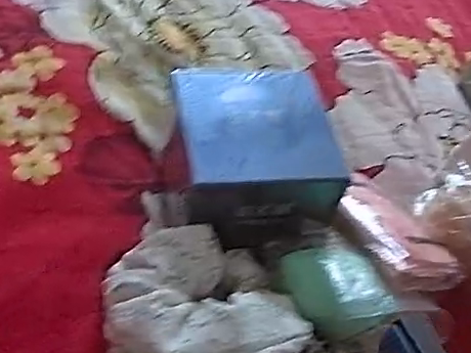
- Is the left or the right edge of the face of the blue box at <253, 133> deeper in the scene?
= right
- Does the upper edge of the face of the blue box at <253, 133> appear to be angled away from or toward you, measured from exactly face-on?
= away
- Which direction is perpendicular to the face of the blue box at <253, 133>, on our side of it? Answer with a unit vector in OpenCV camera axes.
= x=0.18, y=-0.61, z=-0.77
